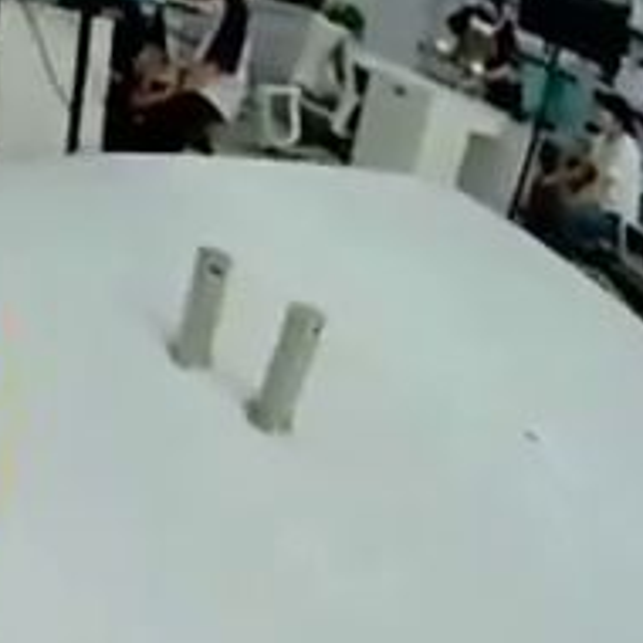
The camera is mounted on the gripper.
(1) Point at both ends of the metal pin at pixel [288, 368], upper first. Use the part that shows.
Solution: [310, 305] and [264, 430]
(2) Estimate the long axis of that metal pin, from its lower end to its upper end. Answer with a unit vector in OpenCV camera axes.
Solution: (0.35, -0.87, -0.34)
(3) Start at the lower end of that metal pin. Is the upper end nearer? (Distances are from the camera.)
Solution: Yes
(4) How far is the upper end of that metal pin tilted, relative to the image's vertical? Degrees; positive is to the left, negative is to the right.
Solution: -20
